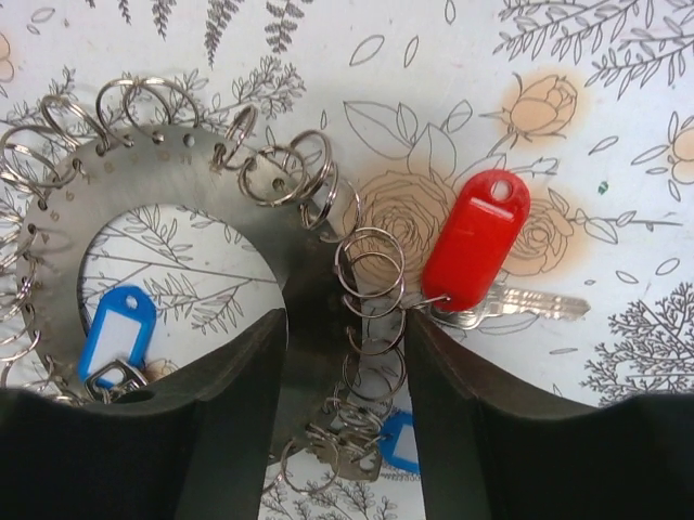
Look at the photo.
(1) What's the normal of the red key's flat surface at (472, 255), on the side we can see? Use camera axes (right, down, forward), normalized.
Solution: [-0.16, 0.22, -0.96]
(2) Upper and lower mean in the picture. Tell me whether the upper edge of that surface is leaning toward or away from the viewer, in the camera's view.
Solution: Toward the viewer.
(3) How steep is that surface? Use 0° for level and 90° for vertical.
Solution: 3°.
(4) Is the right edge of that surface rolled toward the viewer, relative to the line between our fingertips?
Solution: Yes.
